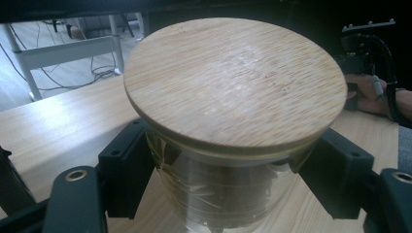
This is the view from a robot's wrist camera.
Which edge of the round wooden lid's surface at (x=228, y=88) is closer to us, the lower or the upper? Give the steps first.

Normal (right, down, forward): (0.03, -0.67, -0.75)
Result: Lower.

